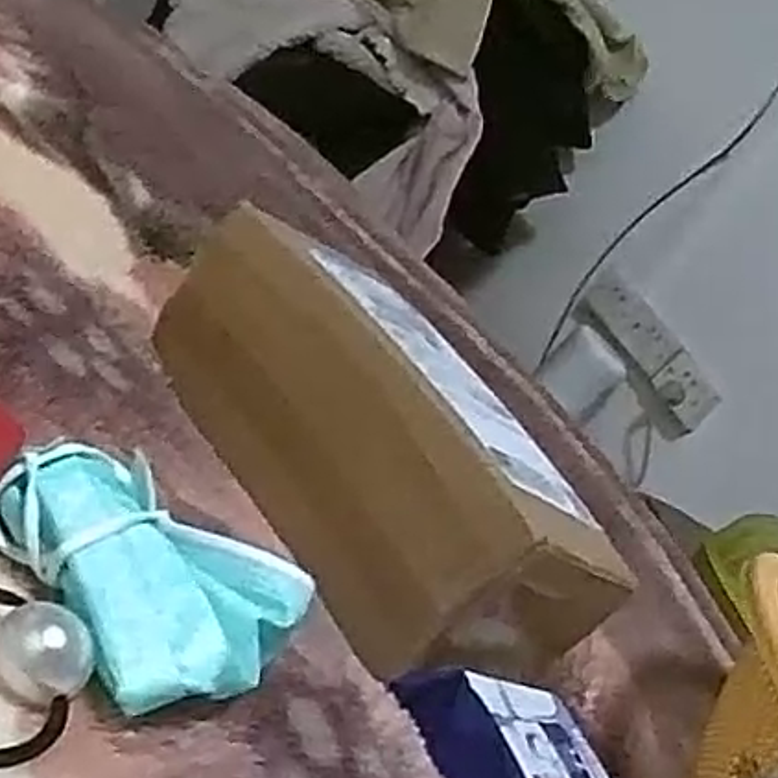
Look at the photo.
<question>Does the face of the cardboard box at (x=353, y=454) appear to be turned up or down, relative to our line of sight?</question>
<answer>up</answer>
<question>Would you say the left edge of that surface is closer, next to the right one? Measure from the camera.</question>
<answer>no</answer>
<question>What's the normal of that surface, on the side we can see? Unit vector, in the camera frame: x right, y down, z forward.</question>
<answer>x=-0.52, y=-0.26, z=-0.81</answer>
